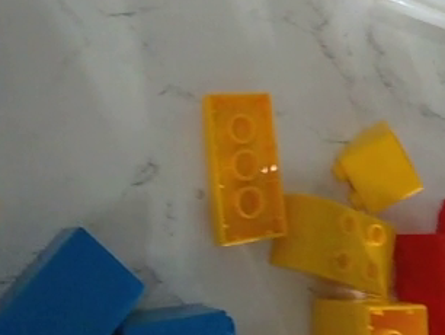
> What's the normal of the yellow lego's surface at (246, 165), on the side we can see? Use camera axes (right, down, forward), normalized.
x=0.34, y=-0.06, z=-0.94
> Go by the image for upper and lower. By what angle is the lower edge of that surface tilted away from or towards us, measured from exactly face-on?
4° towards us
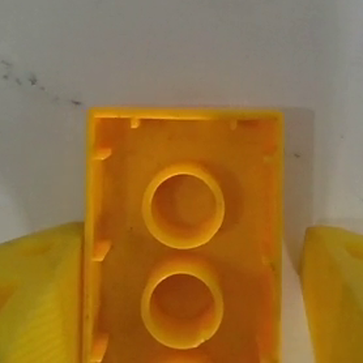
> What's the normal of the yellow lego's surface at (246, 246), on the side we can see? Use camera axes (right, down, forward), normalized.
x=-0.03, y=0.24, z=-0.97
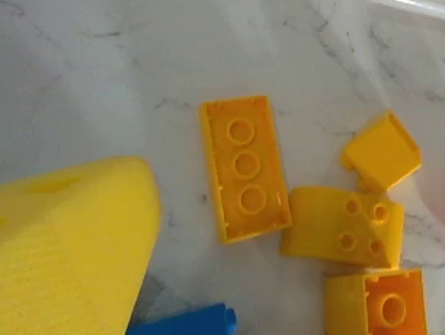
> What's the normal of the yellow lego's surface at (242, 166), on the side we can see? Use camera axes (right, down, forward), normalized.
x=0.18, y=-0.13, z=-0.98
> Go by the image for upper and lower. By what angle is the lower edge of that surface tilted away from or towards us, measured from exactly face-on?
8° towards us
